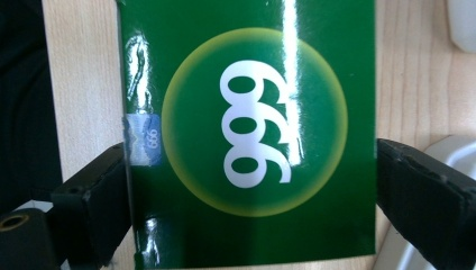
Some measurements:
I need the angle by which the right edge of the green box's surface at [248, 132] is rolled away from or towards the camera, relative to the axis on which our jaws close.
Away by 1 degree.
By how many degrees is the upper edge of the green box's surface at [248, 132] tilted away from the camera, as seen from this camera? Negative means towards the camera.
-4
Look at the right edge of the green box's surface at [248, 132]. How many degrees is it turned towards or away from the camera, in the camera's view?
Away by 4 degrees.
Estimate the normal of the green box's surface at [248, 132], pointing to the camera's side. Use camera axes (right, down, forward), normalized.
(0.03, 0.07, -1.00)
